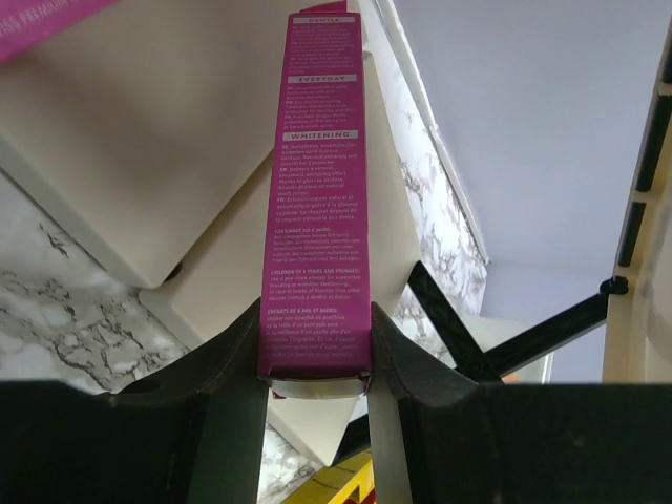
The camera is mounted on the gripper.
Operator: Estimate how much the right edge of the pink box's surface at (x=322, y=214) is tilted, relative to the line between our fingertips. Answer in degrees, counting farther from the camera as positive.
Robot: -2
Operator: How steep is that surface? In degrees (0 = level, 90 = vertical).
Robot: 69 deg.
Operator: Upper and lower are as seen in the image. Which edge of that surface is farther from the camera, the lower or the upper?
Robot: Upper.
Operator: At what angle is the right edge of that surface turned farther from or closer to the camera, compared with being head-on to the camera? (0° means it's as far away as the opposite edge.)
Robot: Closer by 5 deg.
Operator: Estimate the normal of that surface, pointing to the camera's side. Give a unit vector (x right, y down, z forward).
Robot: (-0.05, -0.46, -0.89)
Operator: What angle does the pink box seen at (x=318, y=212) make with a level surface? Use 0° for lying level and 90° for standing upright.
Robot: 19 deg.
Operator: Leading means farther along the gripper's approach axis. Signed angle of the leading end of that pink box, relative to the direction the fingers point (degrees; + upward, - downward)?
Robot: 13
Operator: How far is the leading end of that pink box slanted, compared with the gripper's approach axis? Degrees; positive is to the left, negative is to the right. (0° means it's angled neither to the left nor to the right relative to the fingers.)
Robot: 0
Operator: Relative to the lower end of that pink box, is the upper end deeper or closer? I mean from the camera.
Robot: Deeper.
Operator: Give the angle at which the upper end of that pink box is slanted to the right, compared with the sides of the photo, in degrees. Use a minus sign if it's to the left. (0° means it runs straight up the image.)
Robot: 1
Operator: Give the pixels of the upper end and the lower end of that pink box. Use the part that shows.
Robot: (x=324, y=11) and (x=314, y=396)
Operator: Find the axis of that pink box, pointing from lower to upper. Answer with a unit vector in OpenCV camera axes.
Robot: (0.00, -0.89, 0.46)
